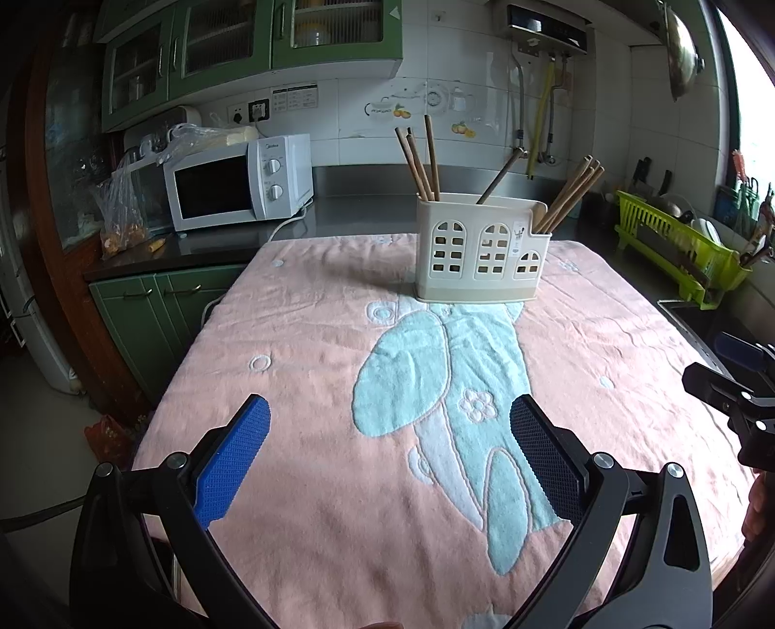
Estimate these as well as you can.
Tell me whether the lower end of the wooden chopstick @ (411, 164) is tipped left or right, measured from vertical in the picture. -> Right
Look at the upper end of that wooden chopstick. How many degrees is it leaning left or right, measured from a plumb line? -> Left by 22°
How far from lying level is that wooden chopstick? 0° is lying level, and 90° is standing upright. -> 65°
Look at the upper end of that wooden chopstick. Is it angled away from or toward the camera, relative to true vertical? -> Away
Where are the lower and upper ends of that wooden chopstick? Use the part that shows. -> (425, 201) and (397, 127)
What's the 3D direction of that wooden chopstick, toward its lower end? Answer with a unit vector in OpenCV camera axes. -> (0.34, 0.89, 0.31)
